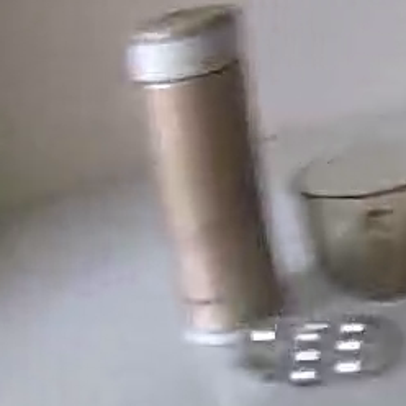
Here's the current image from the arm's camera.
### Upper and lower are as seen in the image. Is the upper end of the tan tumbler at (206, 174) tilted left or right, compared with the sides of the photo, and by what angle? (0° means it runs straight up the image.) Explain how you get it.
Ends: upper (182, 10); lower (240, 336)
Result: Left by 10 degrees

